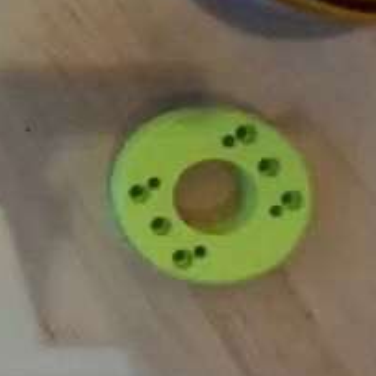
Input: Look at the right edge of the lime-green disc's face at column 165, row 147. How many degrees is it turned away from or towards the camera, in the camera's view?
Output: Away by 16 deg
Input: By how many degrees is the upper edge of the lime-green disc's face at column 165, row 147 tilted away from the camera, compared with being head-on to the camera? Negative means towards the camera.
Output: -6
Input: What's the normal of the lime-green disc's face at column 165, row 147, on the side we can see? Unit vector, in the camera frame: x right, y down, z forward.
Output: [0.29, 0.16, -0.94]
